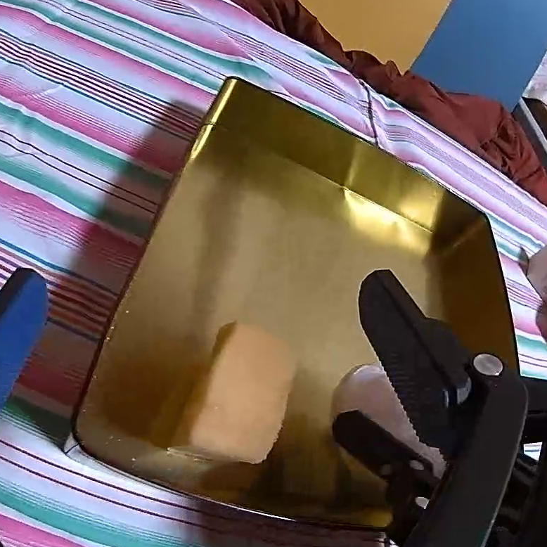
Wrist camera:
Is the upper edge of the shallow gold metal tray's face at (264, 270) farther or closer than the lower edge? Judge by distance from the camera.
farther
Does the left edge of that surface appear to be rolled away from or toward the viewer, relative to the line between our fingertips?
toward
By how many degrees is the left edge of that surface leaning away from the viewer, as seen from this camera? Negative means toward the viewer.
-32
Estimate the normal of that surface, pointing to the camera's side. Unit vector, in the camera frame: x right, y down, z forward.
[0.48, -0.46, -0.75]
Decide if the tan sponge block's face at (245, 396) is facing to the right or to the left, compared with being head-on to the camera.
right
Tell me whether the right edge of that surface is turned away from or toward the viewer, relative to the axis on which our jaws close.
away
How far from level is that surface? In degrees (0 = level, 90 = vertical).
2°
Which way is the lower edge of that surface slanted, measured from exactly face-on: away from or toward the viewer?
toward
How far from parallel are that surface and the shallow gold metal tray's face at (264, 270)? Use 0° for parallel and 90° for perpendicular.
2°
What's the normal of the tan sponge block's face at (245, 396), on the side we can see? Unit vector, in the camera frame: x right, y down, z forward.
[0.51, -0.44, -0.74]
